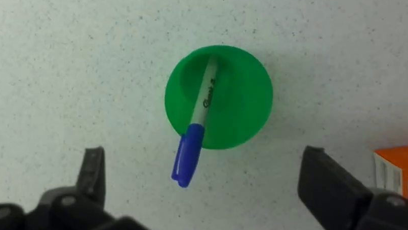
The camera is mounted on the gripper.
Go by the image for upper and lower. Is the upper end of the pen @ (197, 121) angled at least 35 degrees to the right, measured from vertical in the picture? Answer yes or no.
no
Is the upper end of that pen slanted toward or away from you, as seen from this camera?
away
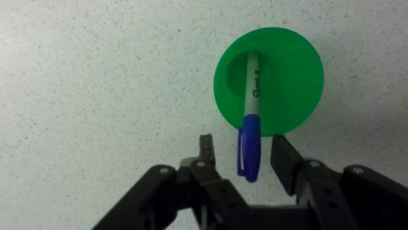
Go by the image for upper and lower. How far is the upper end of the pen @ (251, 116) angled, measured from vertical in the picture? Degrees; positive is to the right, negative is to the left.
3
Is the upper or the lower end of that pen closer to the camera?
lower
